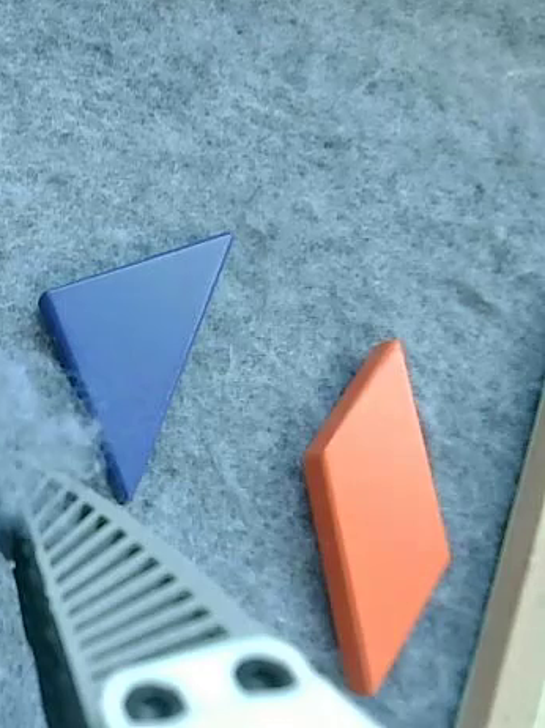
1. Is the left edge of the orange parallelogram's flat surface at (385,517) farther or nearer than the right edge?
Nearer.
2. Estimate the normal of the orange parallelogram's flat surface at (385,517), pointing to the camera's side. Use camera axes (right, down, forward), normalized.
[0.46, -0.20, -0.86]
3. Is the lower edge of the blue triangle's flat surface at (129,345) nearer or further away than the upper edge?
Nearer.
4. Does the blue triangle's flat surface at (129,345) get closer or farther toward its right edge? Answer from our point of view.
Farther.
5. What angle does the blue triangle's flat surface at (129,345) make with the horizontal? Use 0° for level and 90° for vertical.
2 degrees.
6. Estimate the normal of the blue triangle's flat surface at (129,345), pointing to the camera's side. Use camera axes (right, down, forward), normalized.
[0.44, -0.20, -0.87]
